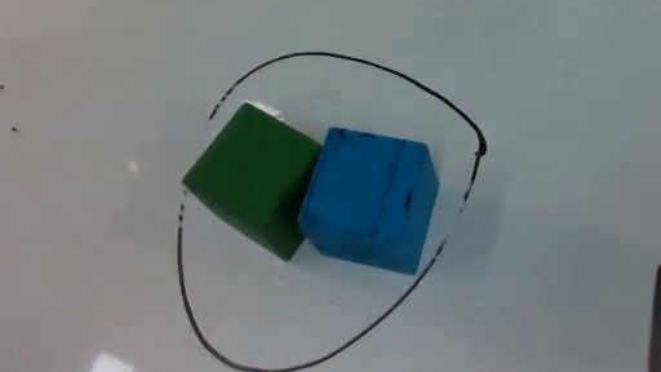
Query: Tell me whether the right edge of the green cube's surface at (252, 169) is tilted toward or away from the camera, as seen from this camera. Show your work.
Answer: Normal (right, down, forward): (-0.25, -0.35, -0.90)
Result: toward
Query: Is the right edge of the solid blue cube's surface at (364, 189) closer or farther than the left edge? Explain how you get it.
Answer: Normal (right, down, forward): (-0.22, -0.35, -0.91)
Result: closer
